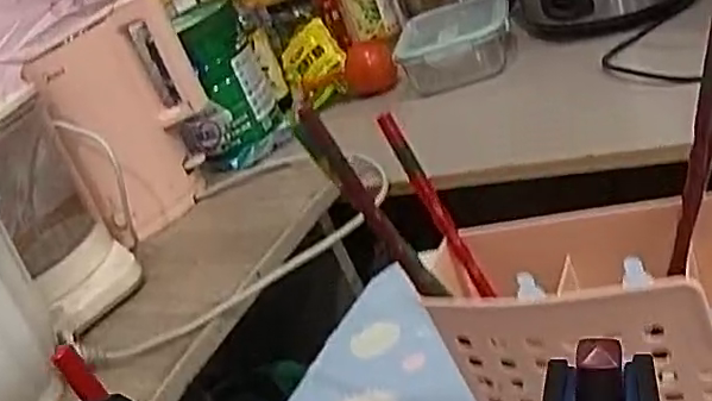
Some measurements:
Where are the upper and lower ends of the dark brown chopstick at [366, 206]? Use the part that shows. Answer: [293, 106] and [442, 303]
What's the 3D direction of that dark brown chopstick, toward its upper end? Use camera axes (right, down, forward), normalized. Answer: [-0.59, -0.77, -0.25]
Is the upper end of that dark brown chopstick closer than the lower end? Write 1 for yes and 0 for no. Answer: 1
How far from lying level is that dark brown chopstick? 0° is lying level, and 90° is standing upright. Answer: 76 degrees
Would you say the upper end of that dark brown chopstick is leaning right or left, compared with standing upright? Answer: left
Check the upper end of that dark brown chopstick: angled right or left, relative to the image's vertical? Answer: left
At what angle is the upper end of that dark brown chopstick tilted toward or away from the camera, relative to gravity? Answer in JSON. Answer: {"direction": "away", "degrees": 7}
